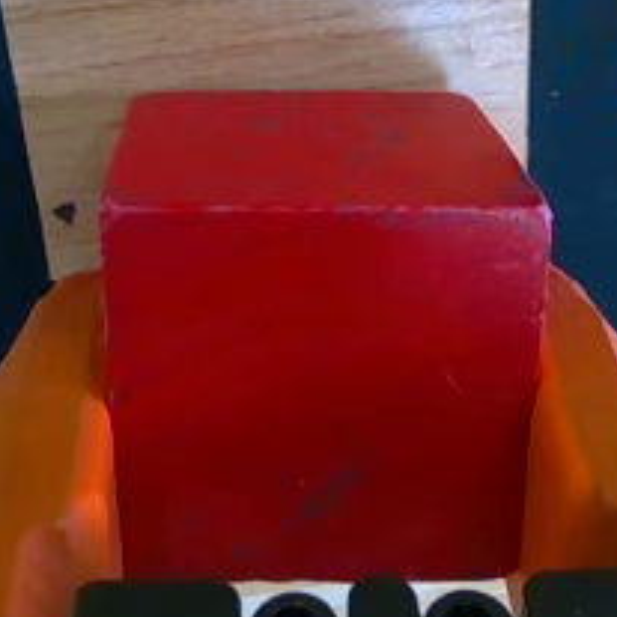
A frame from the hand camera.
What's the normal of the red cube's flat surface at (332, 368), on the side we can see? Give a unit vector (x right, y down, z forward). [0.09, 0.45, -0.89]
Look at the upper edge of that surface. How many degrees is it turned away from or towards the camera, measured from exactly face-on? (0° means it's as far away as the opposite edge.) 30° towards
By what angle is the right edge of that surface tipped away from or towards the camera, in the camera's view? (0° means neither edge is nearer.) 7° away
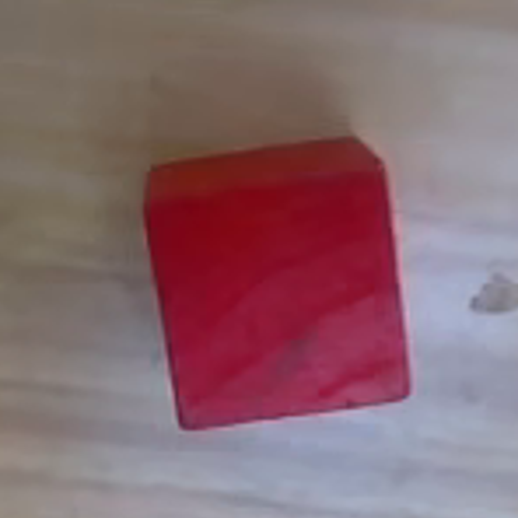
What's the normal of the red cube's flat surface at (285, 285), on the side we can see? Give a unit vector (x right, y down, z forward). [0.07, 0.16, -0.98]
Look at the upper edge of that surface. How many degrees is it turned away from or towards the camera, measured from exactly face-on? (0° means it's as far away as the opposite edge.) 10° towards
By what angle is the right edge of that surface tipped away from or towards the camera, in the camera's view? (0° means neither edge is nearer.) 5° away
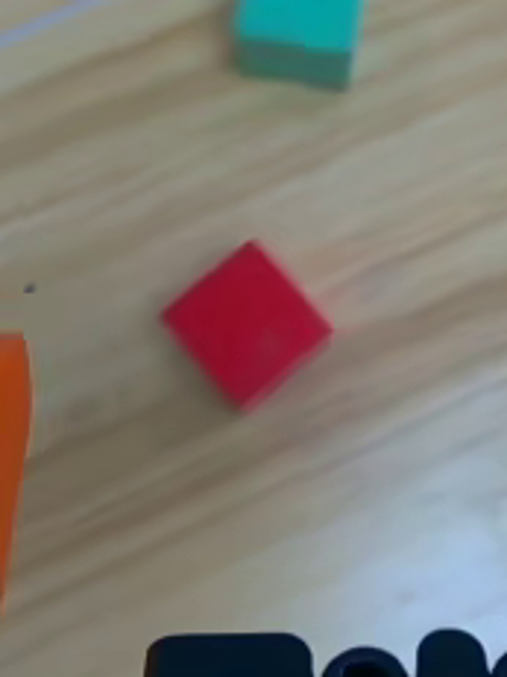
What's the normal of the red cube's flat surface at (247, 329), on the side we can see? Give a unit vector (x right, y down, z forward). [-0.03, -0.17, -0.99]
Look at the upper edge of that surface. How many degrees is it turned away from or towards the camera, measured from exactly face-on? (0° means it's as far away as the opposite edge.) 10° away
